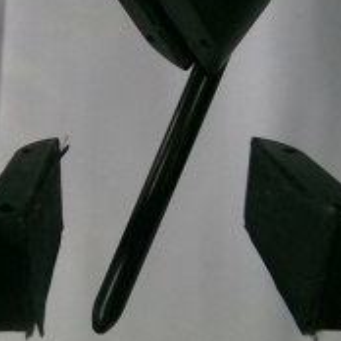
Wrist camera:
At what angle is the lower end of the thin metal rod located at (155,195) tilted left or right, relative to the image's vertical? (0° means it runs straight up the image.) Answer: Left by 22°.
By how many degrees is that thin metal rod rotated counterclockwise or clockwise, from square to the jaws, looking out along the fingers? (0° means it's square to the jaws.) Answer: Clockwise by 23°.
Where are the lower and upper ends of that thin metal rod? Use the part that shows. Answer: (98,331) and (209,64)
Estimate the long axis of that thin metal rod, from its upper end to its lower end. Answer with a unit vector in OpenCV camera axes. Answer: (-0.38, 0.92, 0.01)
